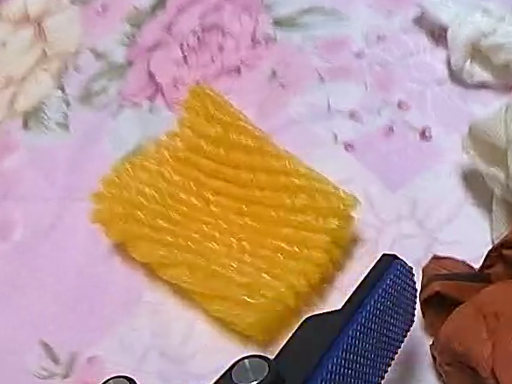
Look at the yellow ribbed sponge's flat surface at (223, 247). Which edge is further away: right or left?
left
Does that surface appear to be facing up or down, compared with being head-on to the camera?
up
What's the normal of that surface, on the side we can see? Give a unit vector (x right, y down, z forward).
(-0.19, -0.59, -0.79)
